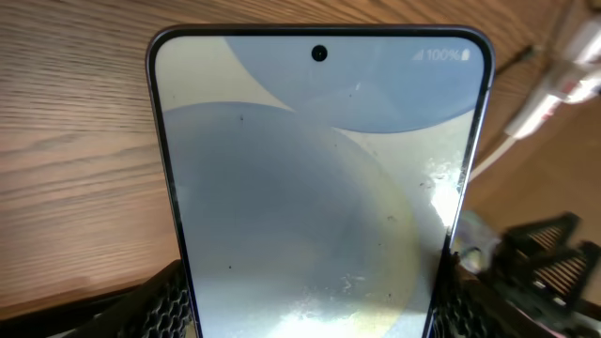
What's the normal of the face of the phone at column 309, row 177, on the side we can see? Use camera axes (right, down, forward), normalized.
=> (-0.02, 0.38, -0.92)
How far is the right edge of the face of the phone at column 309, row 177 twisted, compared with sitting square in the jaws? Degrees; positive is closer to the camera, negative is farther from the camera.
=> 1
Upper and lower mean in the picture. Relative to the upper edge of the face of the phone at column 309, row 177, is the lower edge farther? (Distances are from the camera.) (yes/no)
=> Yes
